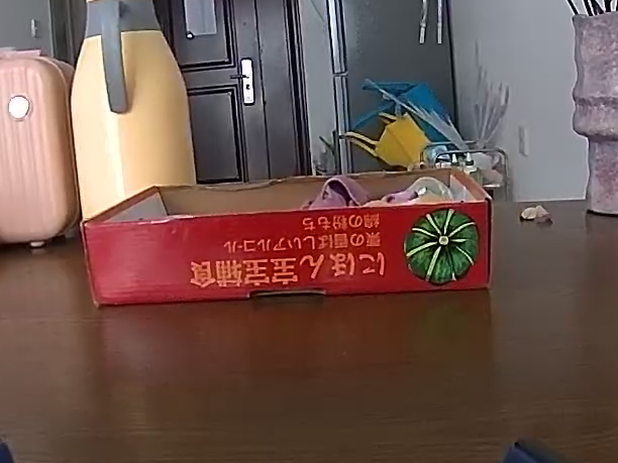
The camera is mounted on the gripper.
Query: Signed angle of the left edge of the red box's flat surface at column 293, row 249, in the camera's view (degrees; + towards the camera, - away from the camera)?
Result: -5
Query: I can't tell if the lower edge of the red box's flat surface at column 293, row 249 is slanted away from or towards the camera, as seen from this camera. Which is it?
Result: Away from the camera
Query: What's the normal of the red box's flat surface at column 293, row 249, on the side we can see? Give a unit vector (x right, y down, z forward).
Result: (-0.06, 0.26, -0.96)
